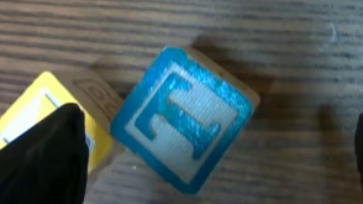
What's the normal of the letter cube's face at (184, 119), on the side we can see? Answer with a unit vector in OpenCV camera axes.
[-0.23, 0.06, -0.97]

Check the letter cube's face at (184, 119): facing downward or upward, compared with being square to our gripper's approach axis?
up

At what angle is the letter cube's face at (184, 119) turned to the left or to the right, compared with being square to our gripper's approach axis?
left by 8 degrees

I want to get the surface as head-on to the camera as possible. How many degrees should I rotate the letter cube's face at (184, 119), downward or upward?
turn it up by 6 degrees

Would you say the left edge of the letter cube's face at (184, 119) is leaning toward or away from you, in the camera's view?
away

